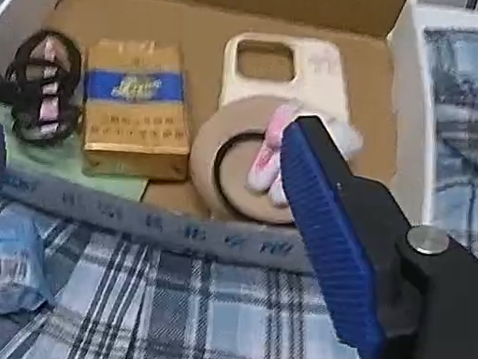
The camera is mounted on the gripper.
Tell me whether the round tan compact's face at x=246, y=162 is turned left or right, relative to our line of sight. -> Right.
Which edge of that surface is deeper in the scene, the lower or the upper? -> Upper.
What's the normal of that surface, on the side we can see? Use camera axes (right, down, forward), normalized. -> x=0.11, y=-0.63, z=-0.77
